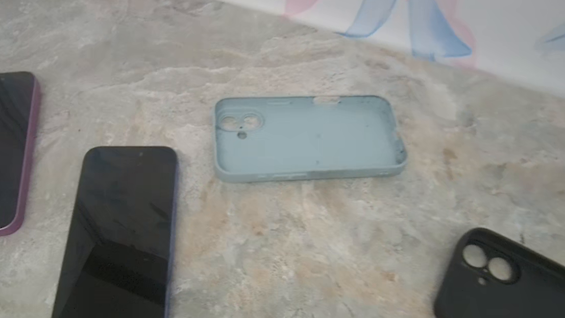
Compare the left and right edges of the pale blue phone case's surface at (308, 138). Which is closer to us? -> The left edge
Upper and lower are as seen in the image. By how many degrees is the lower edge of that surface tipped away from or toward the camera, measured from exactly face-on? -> 46 degrees toward the camera
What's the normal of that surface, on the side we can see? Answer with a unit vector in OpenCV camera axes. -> [0.15, -0.67, -0.73]
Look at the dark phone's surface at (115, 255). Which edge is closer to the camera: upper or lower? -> The lower edge
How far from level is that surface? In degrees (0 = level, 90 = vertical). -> 2 degrees
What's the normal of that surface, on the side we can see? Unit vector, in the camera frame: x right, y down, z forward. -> [0.12, -0.67, -0.74]
